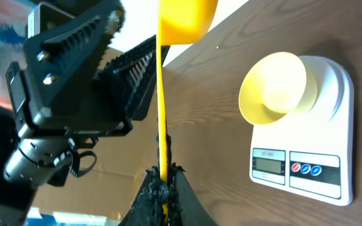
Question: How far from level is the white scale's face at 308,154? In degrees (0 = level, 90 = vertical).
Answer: 7 degrees

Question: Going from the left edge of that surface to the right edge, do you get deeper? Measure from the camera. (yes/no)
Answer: no

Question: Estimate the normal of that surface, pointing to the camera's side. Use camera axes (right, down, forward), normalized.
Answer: (-0.88, -0.15, -0.45)

